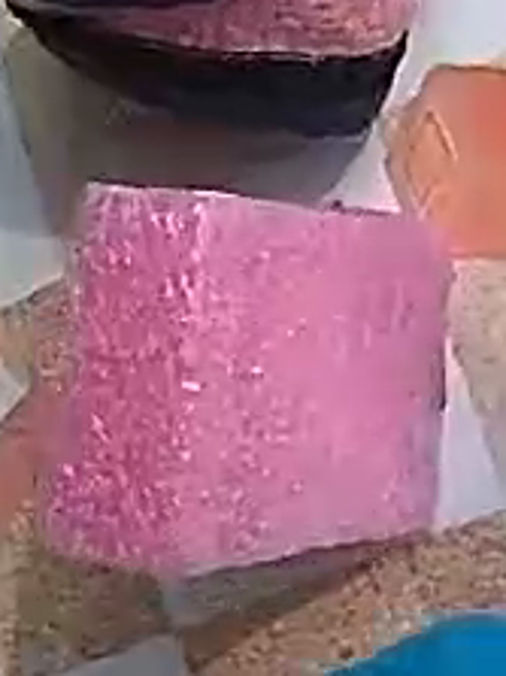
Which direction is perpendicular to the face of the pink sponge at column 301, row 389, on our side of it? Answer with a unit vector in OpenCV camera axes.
(0.83, 0.10, -0.55)
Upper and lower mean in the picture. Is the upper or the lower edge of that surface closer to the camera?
The upper edge
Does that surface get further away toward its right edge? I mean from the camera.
Yes
